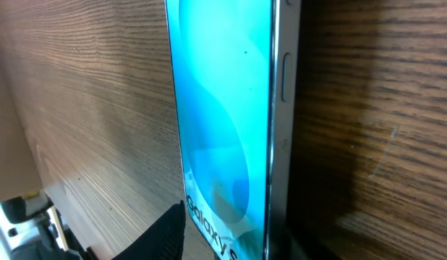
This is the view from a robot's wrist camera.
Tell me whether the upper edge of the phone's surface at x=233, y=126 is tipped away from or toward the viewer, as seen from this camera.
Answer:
toward the viewer
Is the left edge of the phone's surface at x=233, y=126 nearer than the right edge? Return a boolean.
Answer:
false
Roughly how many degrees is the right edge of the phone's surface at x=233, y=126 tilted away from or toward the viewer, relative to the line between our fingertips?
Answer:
49° toward the viewer
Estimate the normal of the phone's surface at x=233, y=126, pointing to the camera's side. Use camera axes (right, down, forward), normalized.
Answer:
x=-0.77, y=0.22, z=-0.59
